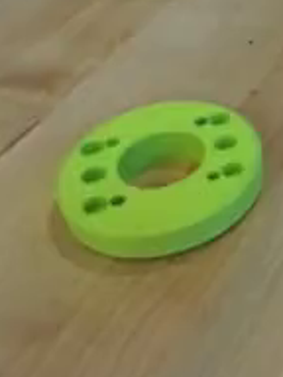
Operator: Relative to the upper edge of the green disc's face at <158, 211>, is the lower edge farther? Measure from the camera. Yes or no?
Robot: no
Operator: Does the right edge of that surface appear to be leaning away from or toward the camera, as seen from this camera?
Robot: toward
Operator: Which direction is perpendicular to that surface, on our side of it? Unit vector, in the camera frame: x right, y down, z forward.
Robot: [-0.21, -0.68, -0.70]
